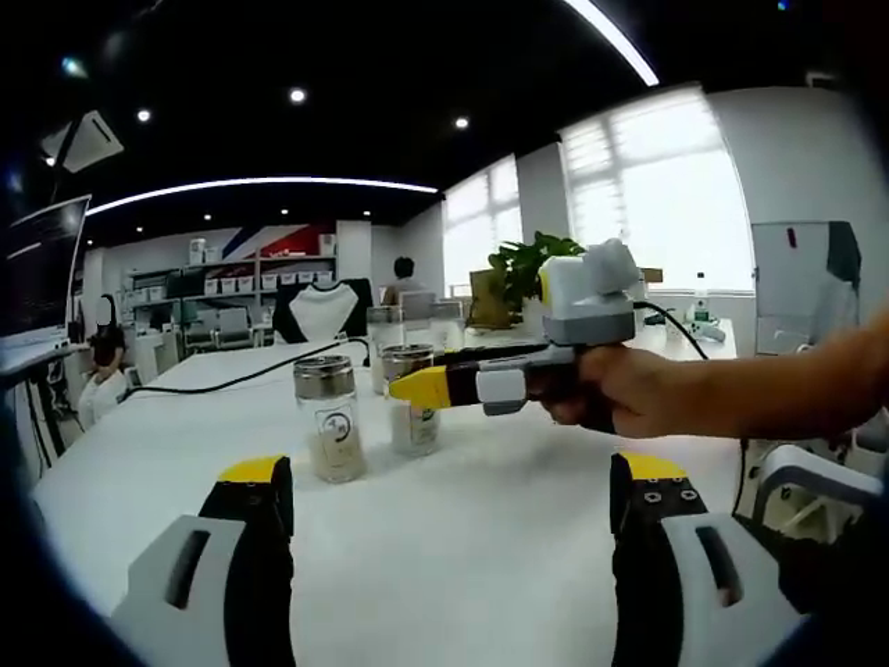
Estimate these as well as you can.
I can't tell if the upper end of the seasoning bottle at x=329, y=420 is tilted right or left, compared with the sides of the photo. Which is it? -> left
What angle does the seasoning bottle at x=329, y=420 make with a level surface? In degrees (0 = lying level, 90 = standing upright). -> 84 degrees
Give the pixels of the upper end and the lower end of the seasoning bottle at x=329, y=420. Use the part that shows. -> x=320, y=357 and x=342, y=482
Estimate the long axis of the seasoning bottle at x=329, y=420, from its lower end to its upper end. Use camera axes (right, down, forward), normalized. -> (-0.08, -1.00, -0.01)
